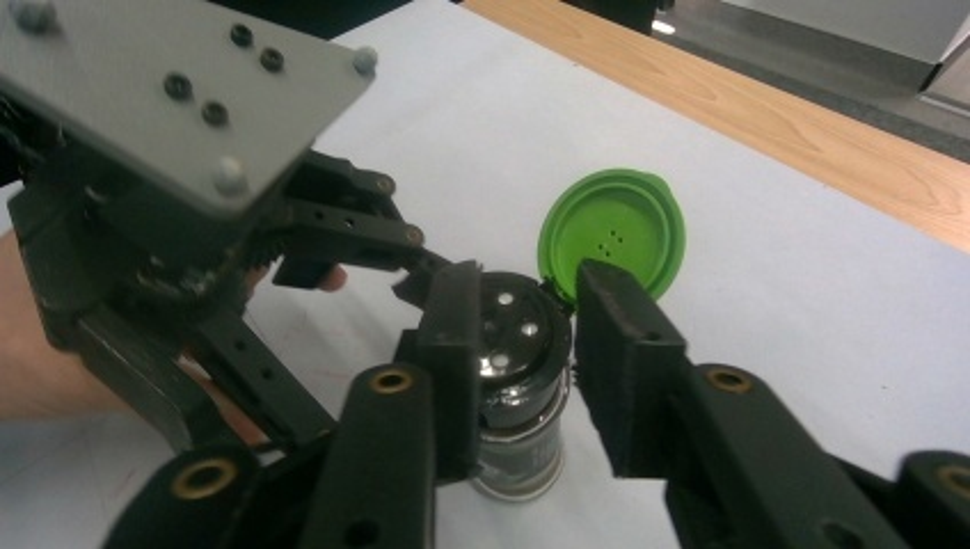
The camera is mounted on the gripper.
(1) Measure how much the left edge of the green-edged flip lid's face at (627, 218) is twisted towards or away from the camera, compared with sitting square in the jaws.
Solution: away by 35 deg
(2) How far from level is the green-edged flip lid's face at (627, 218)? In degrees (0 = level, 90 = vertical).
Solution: 45 deg
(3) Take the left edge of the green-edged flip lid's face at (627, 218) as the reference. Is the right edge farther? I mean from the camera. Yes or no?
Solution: no
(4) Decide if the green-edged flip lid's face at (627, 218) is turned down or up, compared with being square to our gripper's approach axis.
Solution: up
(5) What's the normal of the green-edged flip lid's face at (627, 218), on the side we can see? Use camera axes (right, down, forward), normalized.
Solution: (-0.57, 0.01, -0.82)
